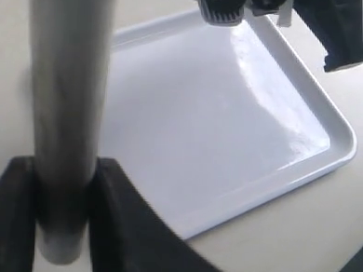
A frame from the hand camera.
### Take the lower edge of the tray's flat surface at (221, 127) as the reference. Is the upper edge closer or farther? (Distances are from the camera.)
farther

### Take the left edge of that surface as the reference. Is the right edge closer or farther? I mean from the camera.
farther

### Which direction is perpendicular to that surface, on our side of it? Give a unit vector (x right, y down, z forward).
[0.33, -0.38, -0.86]

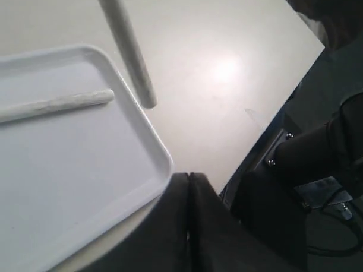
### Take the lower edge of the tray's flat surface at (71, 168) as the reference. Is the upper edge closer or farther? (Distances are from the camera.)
farther

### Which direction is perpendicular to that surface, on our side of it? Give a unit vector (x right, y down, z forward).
[0.48, -0.38, -0.79]

